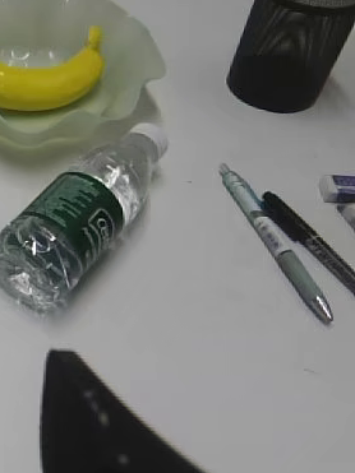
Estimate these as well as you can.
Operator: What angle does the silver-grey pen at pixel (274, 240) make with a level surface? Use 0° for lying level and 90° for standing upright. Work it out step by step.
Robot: Ends: upper (222, 164); lower (330, 322)
Axis, lower to upper (right, down, forward): x=-0.37, y=-0.73, z=0.57
Up: x=0.24, y=-0.65, z=-0.72
Result: 1 deg.
